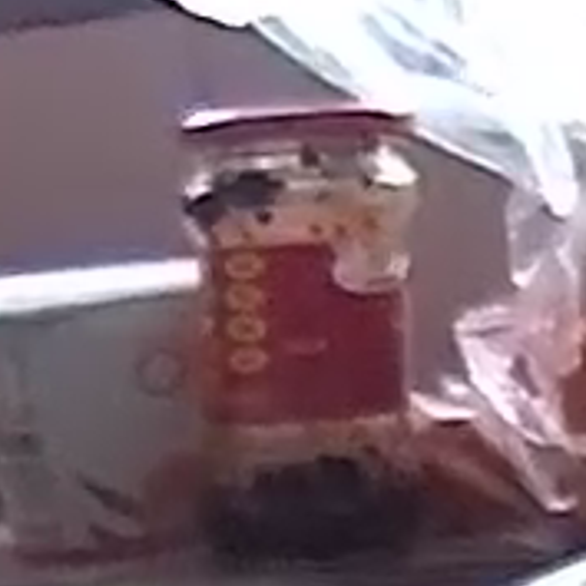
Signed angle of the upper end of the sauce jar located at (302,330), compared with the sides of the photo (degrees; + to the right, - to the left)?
-3
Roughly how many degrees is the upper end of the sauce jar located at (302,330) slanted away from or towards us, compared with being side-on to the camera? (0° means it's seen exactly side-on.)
towards us by 4°
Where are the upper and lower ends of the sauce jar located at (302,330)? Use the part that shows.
(293,103) and (314,559)
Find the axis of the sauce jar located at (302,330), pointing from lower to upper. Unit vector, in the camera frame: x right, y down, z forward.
(-0.06, -1.00, -0.05)
